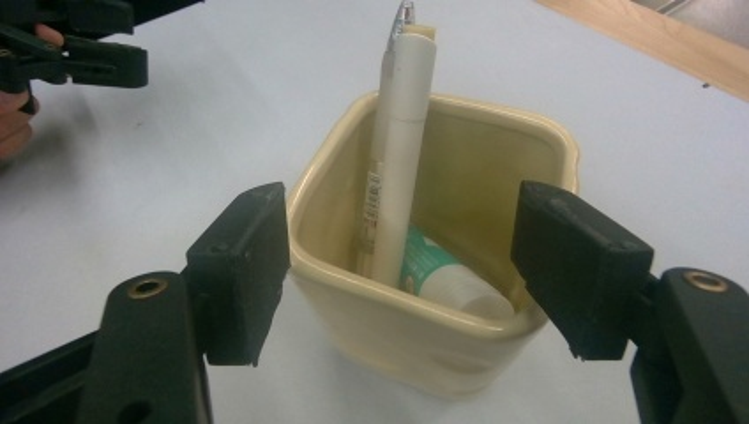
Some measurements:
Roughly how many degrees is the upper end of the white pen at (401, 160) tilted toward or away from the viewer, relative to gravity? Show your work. Ends: upper (418, 25); lower (385, 284)
Axis, lower to upper (right, down, forward): (0.10, -0.94, -0.33)
Up: (-0.06, -0.54, -0.84)
Result: Away from the viewer by 38 degrees
